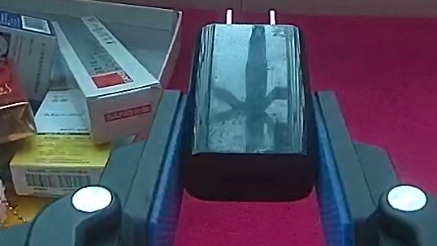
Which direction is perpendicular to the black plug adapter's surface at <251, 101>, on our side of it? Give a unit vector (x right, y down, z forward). (-0.06, -0.60, -0.80)
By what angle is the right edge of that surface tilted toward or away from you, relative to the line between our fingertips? 1 degree toward
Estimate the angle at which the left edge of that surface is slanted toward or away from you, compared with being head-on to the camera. 1 degree away
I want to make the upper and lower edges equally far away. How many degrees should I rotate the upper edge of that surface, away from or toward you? turn it 40 degrees toward me
